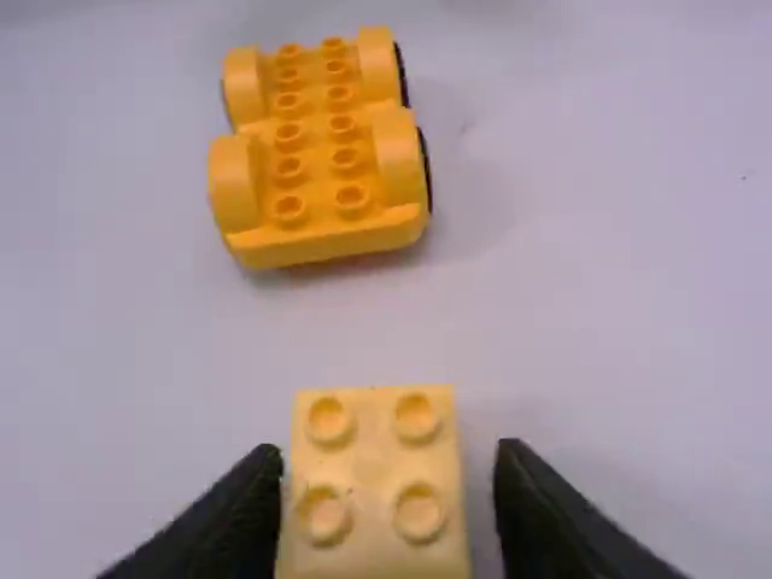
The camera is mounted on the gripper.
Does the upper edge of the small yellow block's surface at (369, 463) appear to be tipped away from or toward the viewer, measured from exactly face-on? Away from the viewer.
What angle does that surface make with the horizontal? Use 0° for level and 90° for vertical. 5°.
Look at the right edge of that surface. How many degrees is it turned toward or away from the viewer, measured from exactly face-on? 3° toward the viewer.
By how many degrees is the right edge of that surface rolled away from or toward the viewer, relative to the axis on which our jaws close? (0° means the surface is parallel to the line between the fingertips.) 1° toward the viewer.
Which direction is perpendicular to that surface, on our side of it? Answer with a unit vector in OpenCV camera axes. [-0.03, -0.54, -0.84]
